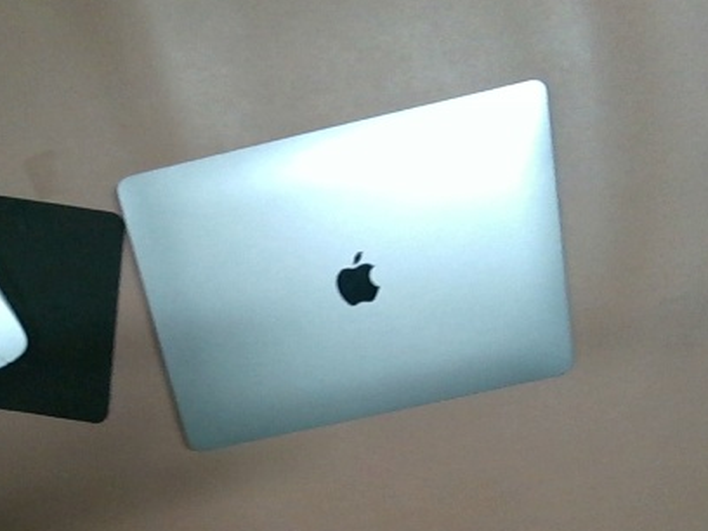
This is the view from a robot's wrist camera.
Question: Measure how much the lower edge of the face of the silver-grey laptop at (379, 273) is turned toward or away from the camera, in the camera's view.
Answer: 6° away.

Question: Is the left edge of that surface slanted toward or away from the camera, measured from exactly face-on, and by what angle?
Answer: 10° toward.

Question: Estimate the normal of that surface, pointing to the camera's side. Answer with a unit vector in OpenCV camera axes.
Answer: x=0.13, y=0.08, z=-0.99

